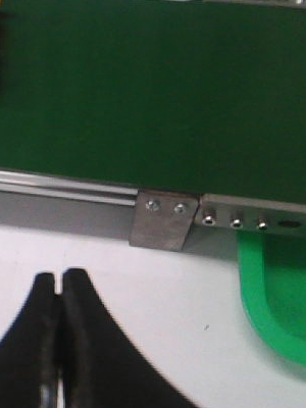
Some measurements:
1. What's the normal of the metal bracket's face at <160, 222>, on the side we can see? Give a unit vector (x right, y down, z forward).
x=-0.04, y=0.87, z=-0.49
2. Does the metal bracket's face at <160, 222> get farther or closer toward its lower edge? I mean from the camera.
farther
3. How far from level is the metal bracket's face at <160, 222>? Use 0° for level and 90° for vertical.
89°
